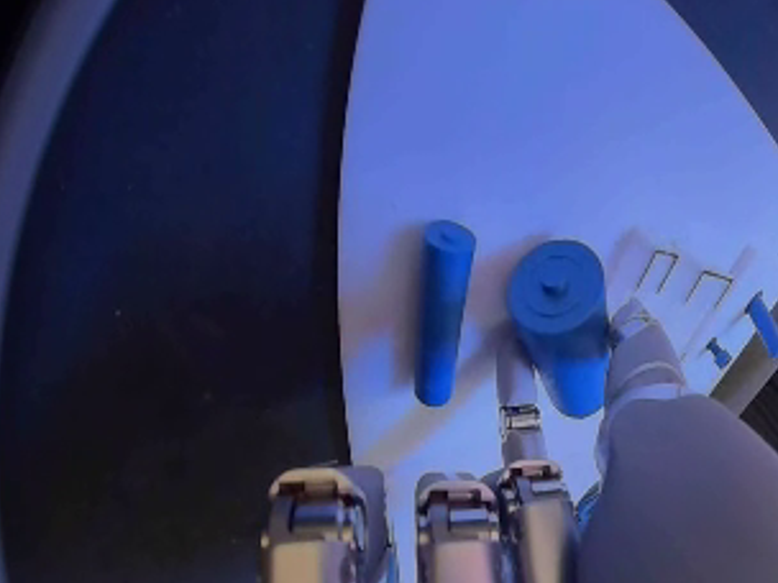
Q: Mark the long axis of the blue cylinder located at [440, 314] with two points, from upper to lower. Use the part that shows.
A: [451, 221] and [434, 405]
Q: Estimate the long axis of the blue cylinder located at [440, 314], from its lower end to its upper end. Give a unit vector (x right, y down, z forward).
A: (-0.01, -0.82, -0.57)
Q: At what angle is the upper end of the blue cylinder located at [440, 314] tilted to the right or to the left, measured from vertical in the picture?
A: Right by 5 degrees
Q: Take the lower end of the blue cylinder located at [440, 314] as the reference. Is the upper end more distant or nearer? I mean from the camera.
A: Nearer
